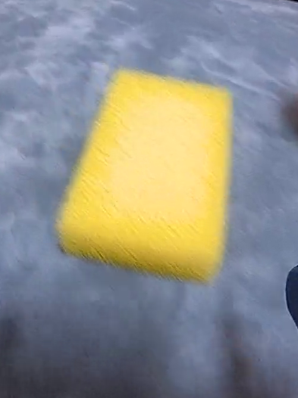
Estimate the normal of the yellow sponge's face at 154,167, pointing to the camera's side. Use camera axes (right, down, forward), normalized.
(0.10, -0.52, -0.85)
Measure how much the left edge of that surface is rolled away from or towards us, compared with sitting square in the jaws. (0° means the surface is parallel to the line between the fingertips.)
4 degrees towards
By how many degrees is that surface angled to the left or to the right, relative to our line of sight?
8 degrees right
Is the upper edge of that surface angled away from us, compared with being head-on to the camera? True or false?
true
